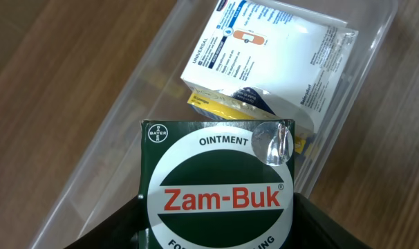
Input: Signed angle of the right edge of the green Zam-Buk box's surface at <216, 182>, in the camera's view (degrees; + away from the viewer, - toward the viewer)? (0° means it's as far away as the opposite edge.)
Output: 4
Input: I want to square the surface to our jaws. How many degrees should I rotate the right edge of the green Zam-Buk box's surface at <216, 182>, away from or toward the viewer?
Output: turn it 5° toward the viewer
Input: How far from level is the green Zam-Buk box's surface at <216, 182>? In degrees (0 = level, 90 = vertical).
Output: 19°
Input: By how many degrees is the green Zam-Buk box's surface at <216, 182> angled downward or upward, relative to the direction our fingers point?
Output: 34° upward
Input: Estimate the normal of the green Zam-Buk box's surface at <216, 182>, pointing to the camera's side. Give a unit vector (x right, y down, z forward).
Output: (0.04, -0.14, -0.99)
